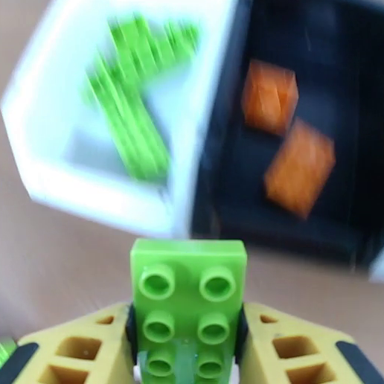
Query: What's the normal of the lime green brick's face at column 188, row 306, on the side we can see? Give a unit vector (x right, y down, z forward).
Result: x=0.01, y=0.18, z=-0.98
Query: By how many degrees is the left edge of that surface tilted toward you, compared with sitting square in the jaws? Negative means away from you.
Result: 1
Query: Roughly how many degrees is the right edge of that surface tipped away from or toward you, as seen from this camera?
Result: 0°.
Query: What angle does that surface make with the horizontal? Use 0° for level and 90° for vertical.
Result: 21°.
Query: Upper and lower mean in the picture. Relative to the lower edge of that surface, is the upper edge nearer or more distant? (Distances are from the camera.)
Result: Nearer.
